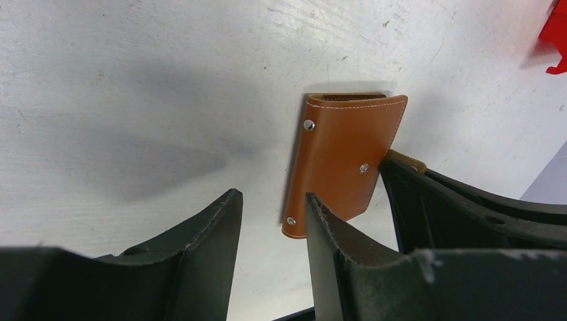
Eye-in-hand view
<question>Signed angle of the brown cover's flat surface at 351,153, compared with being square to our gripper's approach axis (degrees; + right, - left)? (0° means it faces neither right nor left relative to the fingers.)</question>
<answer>27</answer>
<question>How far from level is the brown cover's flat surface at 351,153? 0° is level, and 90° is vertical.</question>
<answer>5°</answer>
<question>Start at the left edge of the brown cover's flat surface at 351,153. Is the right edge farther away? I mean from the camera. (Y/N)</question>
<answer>Y</answer>
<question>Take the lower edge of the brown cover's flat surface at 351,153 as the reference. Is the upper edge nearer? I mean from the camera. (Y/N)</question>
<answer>Y</answer>
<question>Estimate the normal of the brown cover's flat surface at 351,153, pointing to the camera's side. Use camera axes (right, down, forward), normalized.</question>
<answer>(0.44, 0.54, -0.72)</answer>
